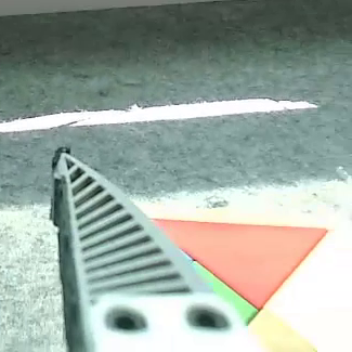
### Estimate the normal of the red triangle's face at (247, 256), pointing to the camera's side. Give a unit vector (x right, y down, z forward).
(0.17, -0.69, -0.70)

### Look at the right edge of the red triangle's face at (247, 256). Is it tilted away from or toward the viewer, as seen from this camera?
away

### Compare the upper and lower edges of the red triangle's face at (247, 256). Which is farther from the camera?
upper

